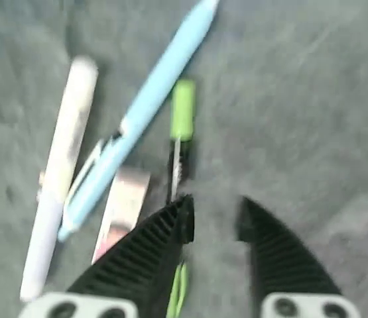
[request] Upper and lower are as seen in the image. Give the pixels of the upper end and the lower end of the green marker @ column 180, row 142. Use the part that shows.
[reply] column 187, row 79 and column 173, row 204
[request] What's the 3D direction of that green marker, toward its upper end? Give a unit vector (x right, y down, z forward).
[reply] (0.10, -0.93, -0.36)
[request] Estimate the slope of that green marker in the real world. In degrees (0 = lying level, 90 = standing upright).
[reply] 0°
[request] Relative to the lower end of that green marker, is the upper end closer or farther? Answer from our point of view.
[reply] closer
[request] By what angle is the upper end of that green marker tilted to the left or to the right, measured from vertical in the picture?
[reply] 6° right
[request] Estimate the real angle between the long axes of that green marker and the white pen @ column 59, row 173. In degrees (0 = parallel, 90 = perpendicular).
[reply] 15°
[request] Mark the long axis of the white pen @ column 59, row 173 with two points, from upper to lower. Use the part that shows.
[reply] column 87, row 57 and column 29, row 301
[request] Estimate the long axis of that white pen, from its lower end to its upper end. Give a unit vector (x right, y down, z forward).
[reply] (0.35, -0.84, -0.41)
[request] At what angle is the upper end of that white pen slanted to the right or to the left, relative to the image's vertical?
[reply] 13° right
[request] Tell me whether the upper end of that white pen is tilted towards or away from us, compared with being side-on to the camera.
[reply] towards
